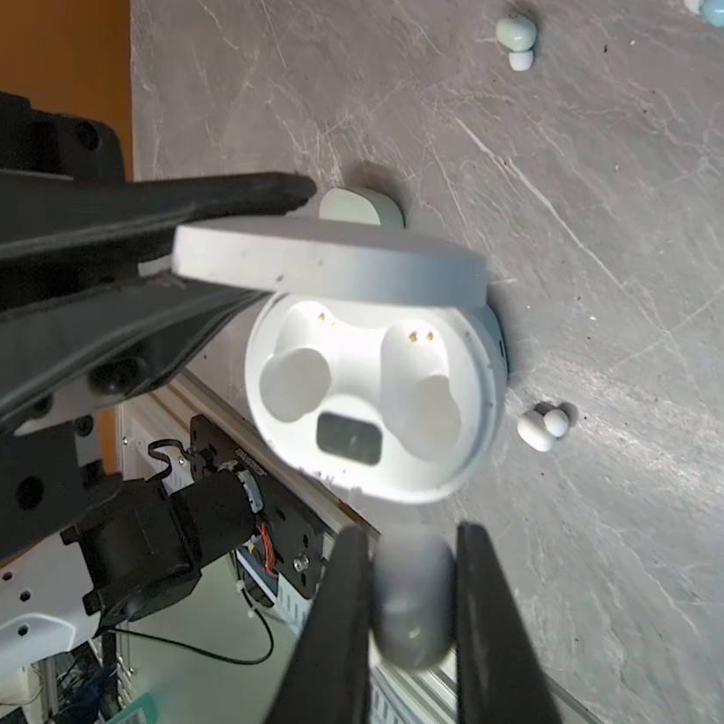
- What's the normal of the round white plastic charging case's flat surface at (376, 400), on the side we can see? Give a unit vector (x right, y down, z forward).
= [-0.47, 0.04, -0.88]
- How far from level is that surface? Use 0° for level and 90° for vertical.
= 24 degrees
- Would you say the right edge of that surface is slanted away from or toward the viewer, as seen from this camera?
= toward
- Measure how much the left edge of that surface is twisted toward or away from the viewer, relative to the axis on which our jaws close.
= 24 degrees away
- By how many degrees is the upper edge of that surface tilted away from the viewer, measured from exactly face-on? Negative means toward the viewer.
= -6
